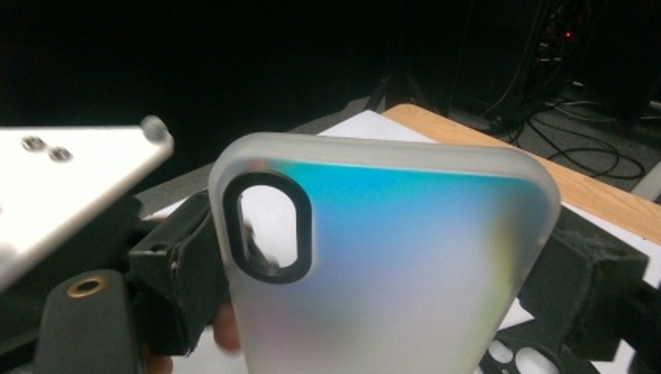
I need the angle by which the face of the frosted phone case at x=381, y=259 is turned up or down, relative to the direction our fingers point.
Down by 13°.
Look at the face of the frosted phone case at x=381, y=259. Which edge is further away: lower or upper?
Lower.
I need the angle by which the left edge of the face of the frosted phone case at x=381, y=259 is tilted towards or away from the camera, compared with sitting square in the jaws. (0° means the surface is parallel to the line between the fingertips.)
Away by 3°.
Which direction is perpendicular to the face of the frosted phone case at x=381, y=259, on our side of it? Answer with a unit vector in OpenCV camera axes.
(-0.05, 0.51, -0.86)
